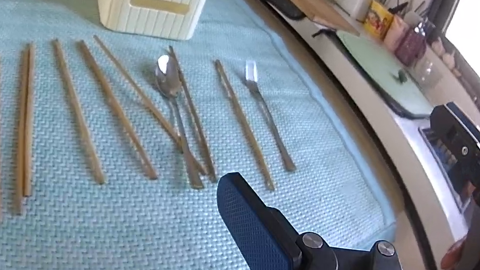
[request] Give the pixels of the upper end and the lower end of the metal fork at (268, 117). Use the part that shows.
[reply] (242, 63) and (291, 172)
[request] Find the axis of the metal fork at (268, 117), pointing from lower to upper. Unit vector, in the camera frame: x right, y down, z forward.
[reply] [-0.29, -0.76, 0.58]
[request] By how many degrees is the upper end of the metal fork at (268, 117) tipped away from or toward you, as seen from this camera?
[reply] Away by 37 degrees
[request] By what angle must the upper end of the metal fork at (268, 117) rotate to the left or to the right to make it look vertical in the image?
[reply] Turn it right by 25 degrees
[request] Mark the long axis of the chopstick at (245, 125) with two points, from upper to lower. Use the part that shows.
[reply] (214, 61) and (272, 191)
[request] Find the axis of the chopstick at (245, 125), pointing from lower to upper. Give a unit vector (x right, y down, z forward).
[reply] [-0.34, -0.77, 0.54]
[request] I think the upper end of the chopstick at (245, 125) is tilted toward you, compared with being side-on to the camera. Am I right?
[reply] Nope
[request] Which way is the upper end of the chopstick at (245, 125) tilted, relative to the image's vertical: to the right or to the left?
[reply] Left
